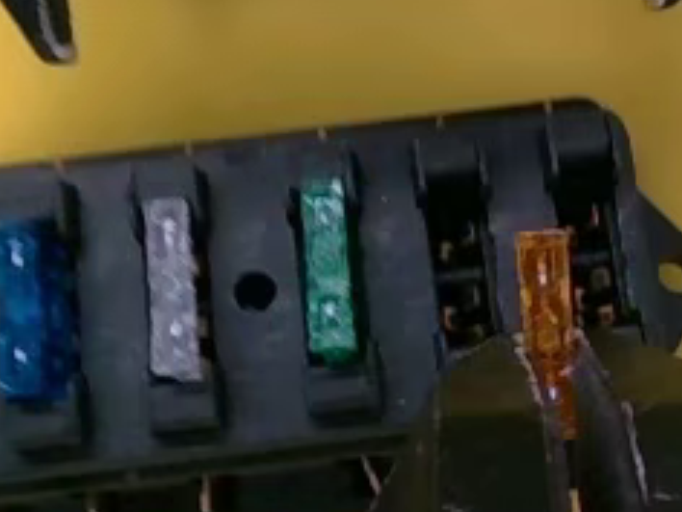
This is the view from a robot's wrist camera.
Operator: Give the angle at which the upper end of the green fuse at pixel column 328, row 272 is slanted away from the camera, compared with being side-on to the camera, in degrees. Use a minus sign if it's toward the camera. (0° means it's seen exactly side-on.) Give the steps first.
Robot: Ends: upper column 323, row 179; lower column 334, row 365
Axis, lower to upper (right, down, forward): (-0.06, -0.96, 0.26)
Result: 15
